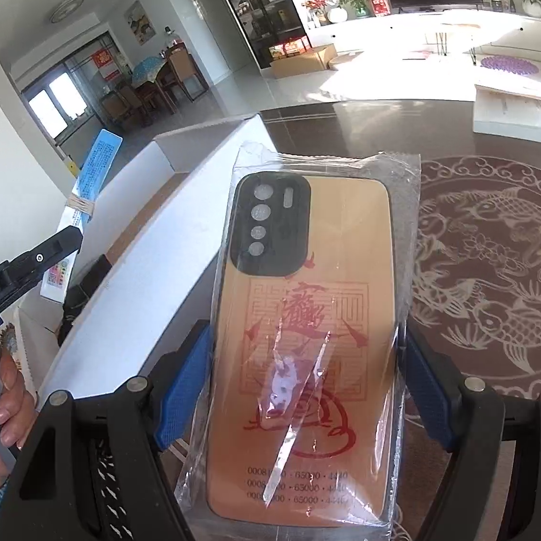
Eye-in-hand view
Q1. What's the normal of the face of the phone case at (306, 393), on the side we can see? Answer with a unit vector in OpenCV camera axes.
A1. x=-0.10, y=-0.32, z=-0.94

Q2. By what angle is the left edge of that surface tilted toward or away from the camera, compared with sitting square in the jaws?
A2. 0 degrees

